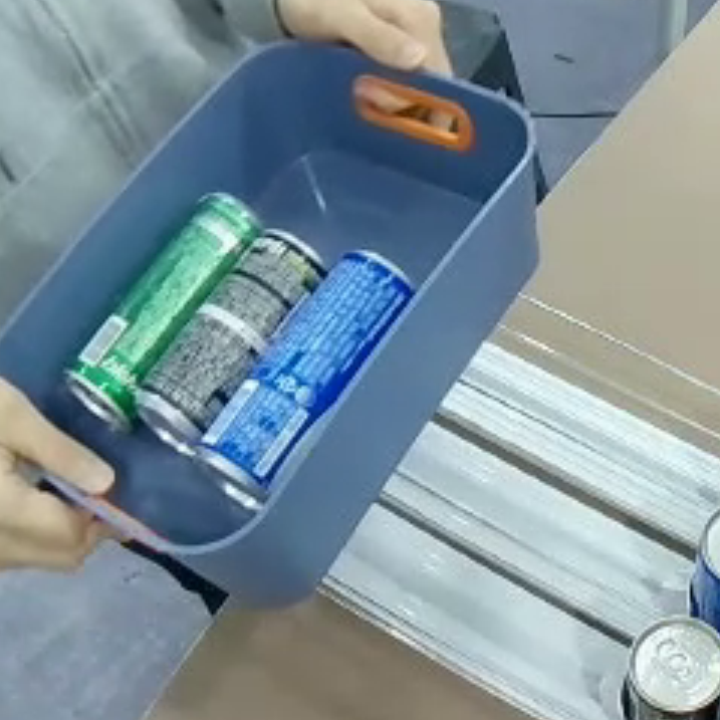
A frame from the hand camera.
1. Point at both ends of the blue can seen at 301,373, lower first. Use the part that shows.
219,486 and 386,262
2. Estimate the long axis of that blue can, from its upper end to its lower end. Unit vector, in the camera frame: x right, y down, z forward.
[-0.57, 0.76, -0.33]
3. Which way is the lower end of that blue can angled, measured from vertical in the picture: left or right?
Left.
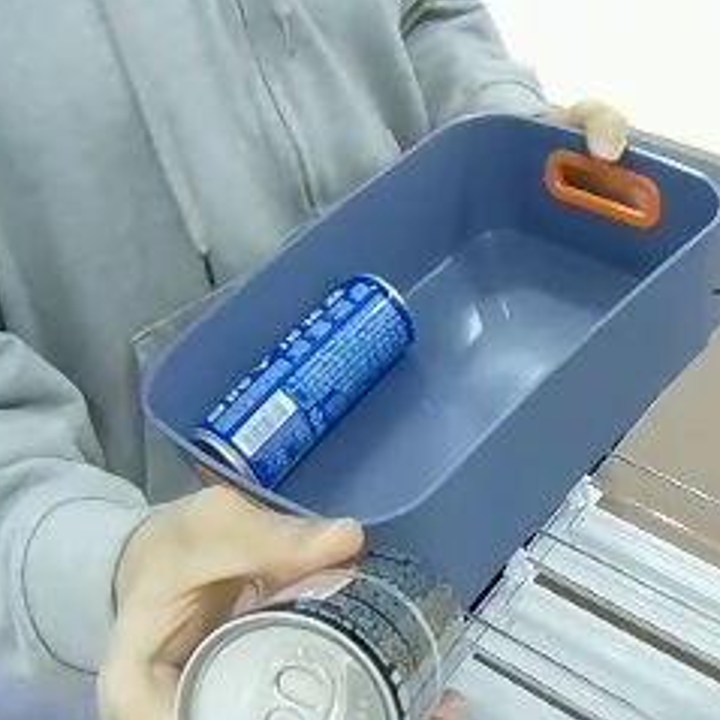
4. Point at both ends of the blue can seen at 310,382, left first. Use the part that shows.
223,470 and 400,298
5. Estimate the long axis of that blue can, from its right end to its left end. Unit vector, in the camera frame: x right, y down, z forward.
[-0.66, 0.61, -0.44]
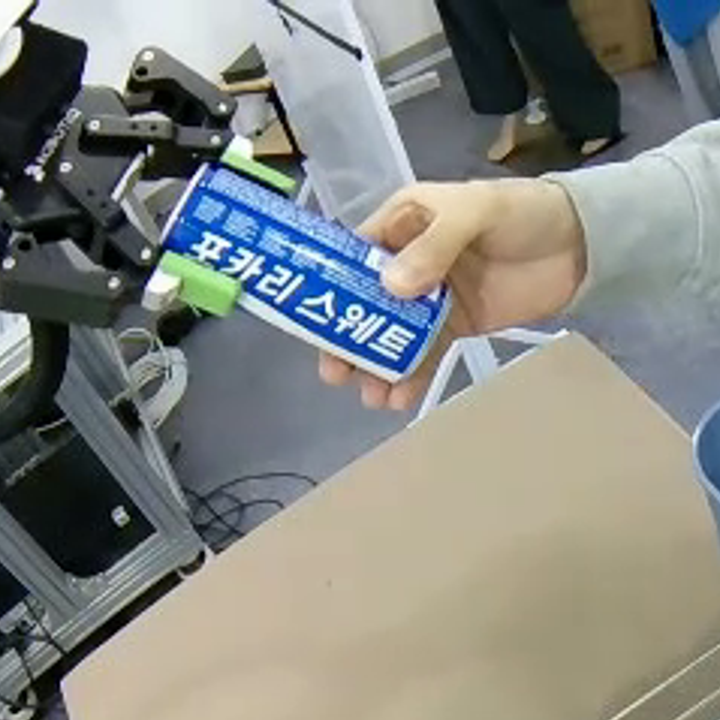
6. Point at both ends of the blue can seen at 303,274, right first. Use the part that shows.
418,363 and 188,187
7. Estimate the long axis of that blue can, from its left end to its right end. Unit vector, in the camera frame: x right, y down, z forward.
[0.78, 0.59, 0.20]
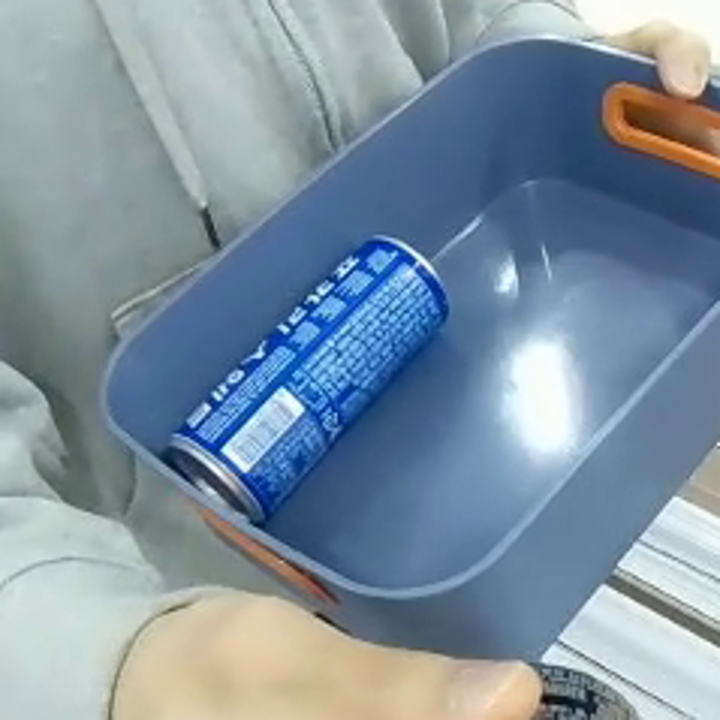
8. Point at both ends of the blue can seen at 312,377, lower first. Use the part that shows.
205,497 and 422,259
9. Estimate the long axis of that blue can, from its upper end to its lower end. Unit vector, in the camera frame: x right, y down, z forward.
[-0.61, 0.68, -0.42]
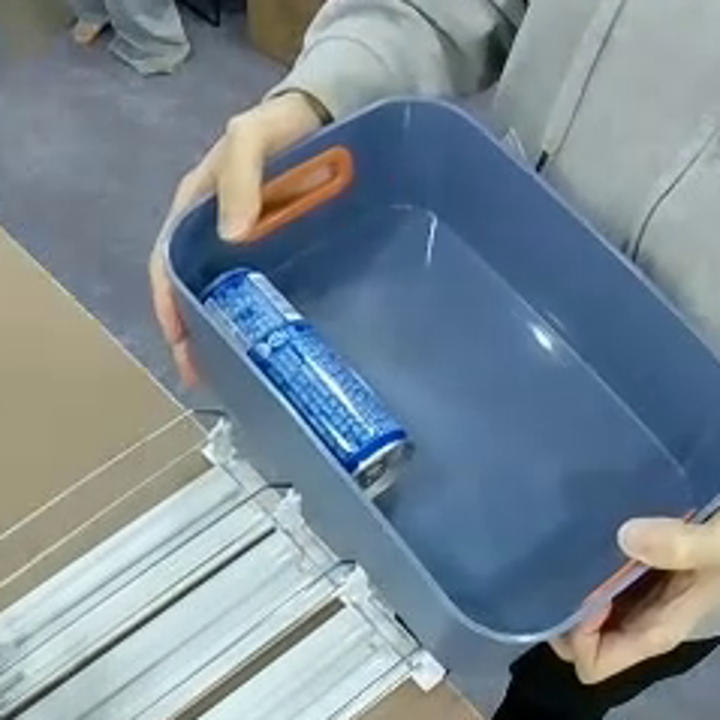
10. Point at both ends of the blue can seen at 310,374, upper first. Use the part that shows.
221,276 and 398,474
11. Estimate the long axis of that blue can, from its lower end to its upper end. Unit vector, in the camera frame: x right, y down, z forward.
[-0.63, -0.68, 0.37]
